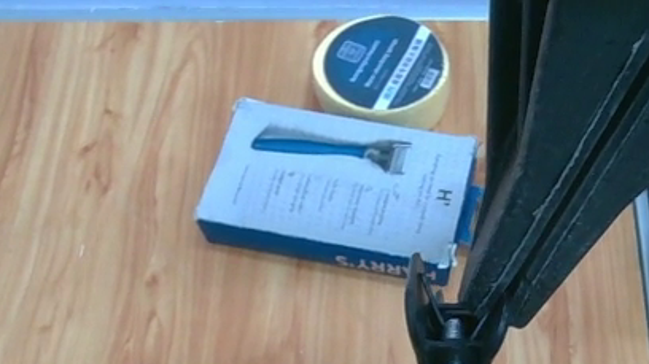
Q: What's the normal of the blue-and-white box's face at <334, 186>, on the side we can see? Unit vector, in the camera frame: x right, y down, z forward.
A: (-0.12, -0.58, -0.81)
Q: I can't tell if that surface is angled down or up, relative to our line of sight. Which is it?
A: Up
